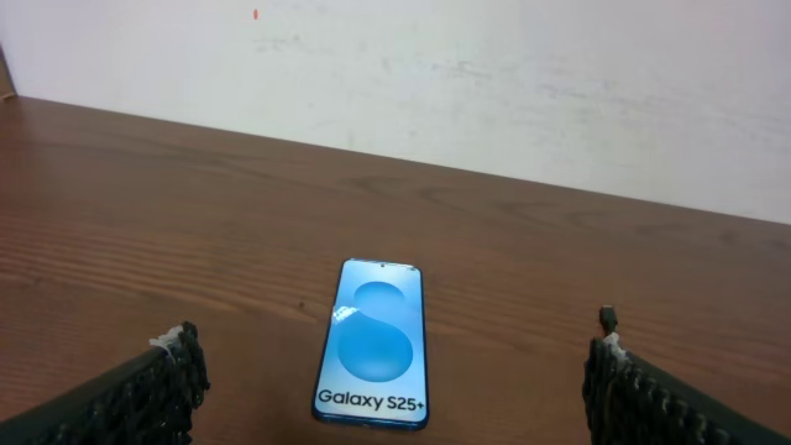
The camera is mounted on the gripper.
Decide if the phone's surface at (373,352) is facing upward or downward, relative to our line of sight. up
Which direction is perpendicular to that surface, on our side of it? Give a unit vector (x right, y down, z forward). [0.14, -0.84, -0.53]
